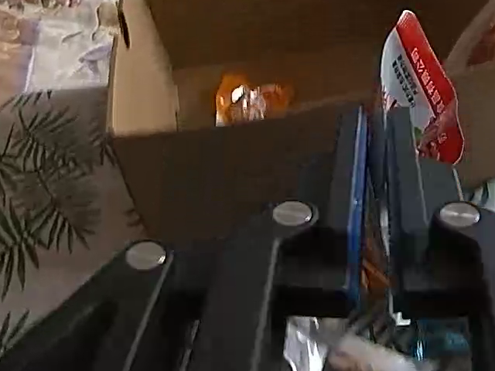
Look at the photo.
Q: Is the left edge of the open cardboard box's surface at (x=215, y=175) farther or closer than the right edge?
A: Closer
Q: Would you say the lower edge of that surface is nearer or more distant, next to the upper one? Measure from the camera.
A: More distant
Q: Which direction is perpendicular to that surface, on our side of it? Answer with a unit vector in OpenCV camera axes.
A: x=0.18, y=0.76, z=-0.62
